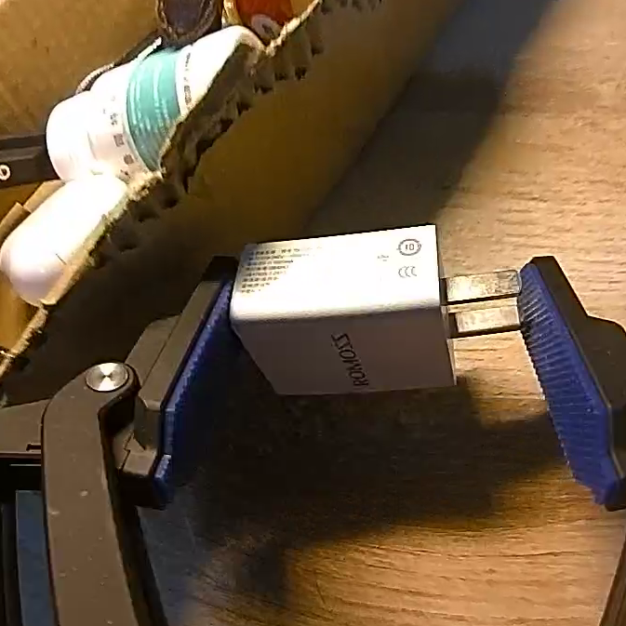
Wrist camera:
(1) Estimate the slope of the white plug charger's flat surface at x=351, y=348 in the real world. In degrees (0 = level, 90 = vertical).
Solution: 77 degrees
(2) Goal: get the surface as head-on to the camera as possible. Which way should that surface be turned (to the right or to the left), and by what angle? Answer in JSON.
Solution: {"turn": "right", "degrees": 4}
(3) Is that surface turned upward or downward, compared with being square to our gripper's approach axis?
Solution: down
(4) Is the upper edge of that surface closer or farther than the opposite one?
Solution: closer
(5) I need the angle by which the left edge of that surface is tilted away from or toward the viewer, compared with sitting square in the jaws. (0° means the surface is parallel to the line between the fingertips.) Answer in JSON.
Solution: {"direction": "none", "degrees": 0}
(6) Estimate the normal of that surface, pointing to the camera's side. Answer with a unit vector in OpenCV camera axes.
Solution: x=-0.09, y=0.81, z=-0.58
